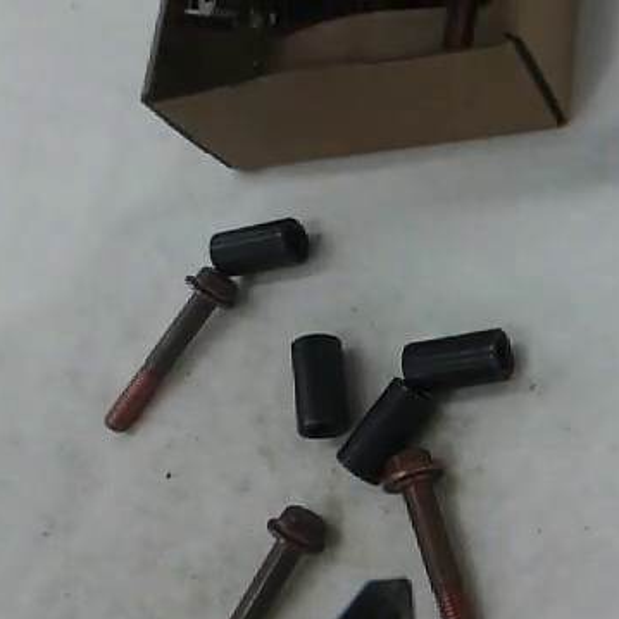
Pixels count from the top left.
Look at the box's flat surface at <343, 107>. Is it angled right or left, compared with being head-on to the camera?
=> left
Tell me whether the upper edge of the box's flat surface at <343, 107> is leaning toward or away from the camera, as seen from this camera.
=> toward
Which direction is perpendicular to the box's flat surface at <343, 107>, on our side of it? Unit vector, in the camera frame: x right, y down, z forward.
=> [-0.10, 0.91, -0.40]
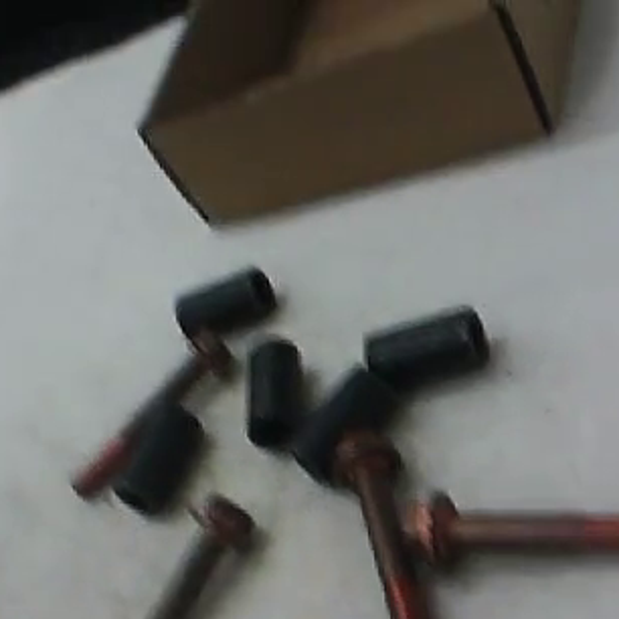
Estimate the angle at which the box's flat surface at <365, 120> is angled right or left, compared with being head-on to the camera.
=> 15° left
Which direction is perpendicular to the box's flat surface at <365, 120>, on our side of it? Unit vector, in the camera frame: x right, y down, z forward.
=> [-0.25, 0.70, -0.67]
